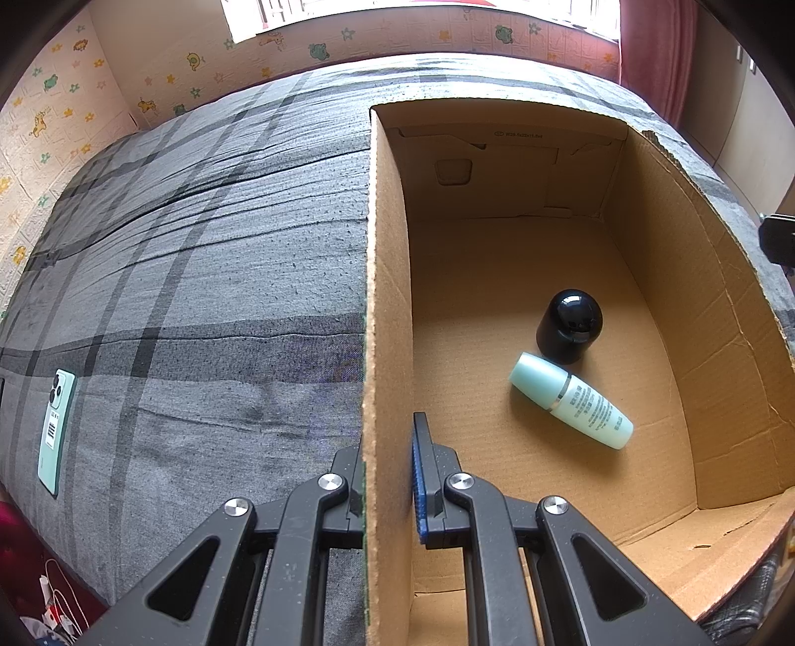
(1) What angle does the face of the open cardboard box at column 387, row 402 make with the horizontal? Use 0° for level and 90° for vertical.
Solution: 76 degrees
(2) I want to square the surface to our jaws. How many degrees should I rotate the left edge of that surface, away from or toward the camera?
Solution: turn it away from the camera by 71 degrees
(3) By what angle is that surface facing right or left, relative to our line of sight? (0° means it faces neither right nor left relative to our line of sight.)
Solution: right by 72 degrees
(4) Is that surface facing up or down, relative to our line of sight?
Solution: up
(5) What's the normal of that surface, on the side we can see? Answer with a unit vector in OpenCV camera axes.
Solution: (0.95, -0.17, -0.25)
